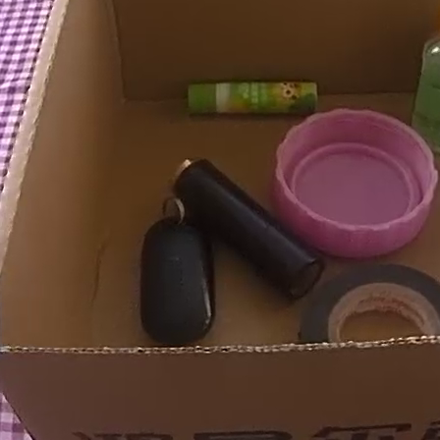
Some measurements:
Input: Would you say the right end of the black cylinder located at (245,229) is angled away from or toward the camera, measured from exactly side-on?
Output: Toward the camera
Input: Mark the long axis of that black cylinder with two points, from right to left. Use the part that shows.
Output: (313,287) and (178,171)
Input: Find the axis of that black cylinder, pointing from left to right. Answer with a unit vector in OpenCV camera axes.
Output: [0.70, 0.61, -0.38]
